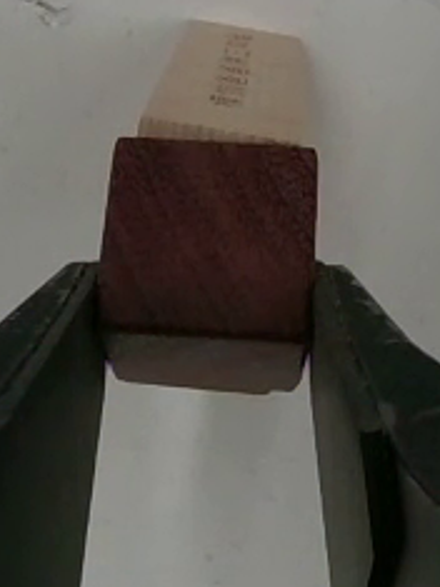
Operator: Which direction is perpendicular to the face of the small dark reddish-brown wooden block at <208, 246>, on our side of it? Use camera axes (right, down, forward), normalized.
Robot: [0.01, -0.22, -0.97]
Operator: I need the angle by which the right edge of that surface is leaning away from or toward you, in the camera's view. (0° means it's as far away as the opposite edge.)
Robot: 0°
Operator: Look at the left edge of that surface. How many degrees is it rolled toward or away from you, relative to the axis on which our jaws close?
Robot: 2° toward me
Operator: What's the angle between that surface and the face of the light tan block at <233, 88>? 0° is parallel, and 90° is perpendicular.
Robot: 50°
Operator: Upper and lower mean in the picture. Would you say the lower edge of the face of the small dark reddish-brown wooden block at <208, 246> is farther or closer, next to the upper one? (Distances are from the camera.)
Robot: Closer
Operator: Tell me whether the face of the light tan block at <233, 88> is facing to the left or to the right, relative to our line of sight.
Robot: To the right
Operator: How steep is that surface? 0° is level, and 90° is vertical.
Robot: 90°
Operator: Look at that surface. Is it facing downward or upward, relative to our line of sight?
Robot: Upward
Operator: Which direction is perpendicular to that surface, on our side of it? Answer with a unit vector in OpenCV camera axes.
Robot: [0.12, -0.88, -0.45]
